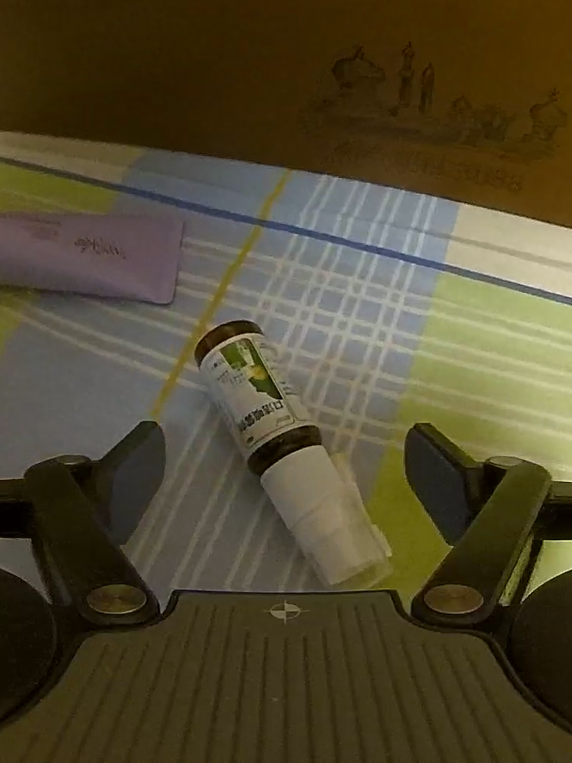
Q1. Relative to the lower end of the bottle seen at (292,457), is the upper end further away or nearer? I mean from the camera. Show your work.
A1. Ends: upper (216,327); lower (370,585)
Axis, lower to upper (right, down, forward): (-0.49, -0.81, 0.31)
Result: further away

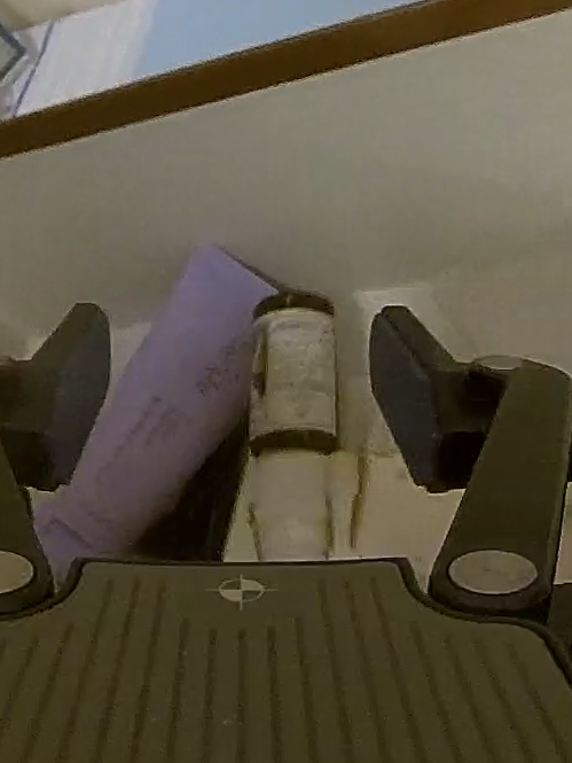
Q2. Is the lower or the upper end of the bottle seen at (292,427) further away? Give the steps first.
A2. Ends: upper (294,293); lower (289,560)
Axis, lower to upper (right, down, forward): (0.02, -0.88, 0.48)
Result: the upper end

